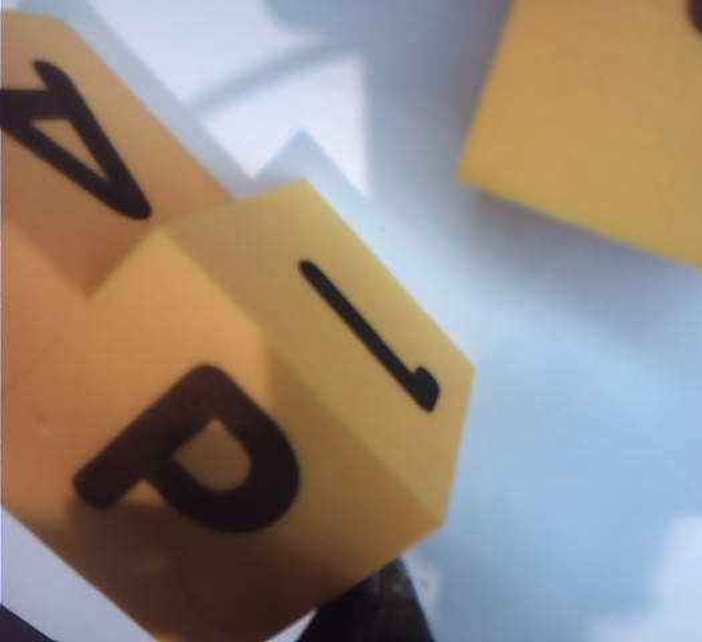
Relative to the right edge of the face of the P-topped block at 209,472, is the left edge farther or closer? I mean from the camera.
farther

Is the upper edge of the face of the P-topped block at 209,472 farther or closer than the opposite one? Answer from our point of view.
closer

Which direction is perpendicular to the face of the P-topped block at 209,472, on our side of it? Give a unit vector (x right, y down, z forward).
[-0.22, 0.30, -0.93]

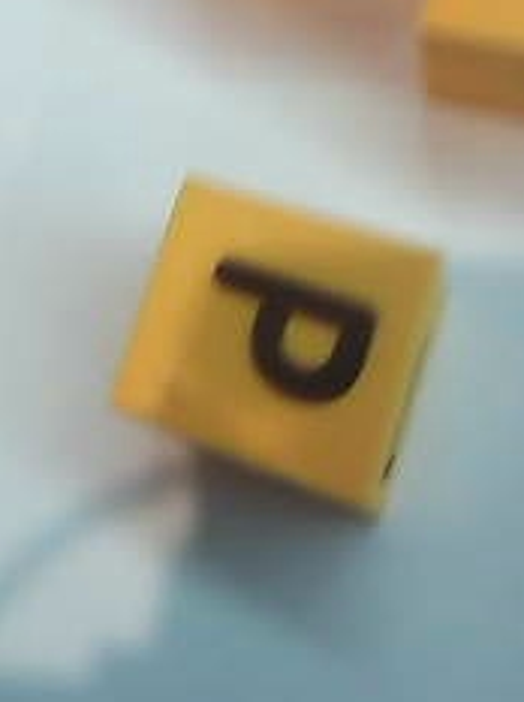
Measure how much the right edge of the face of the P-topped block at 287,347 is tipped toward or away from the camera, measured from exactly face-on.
5° toward

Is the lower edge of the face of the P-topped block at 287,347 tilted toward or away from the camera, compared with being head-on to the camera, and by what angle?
9° toward

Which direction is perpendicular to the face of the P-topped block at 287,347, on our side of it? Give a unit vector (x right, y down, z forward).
[-0.11, -0.15, -0.98]

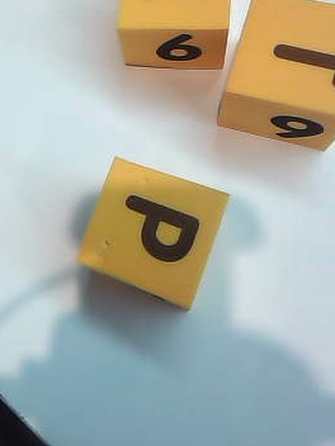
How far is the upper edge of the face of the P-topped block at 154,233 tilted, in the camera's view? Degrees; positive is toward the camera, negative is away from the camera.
-8

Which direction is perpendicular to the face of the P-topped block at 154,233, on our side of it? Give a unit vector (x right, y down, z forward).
[0.00, -0.15, -0.99]

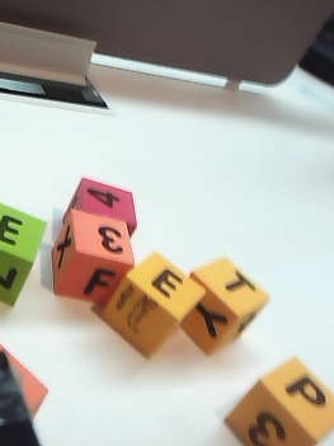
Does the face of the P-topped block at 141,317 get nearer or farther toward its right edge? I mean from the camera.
nearer

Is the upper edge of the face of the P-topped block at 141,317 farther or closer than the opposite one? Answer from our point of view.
closer

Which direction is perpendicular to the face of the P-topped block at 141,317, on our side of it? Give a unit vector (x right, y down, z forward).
[-0.43, 0.34, -0.84]

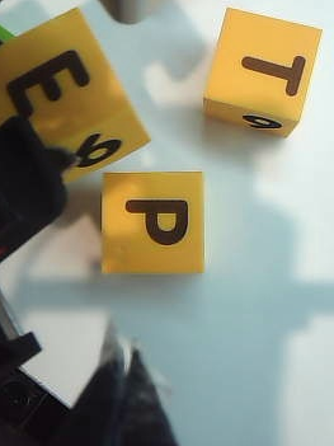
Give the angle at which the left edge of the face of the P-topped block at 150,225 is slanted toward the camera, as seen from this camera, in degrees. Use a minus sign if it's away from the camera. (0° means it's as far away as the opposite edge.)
-5

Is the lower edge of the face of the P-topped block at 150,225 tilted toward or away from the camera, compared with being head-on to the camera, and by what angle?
1° toward

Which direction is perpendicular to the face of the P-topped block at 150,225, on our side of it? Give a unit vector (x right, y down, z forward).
[-0.07, -0.02, -1.00]

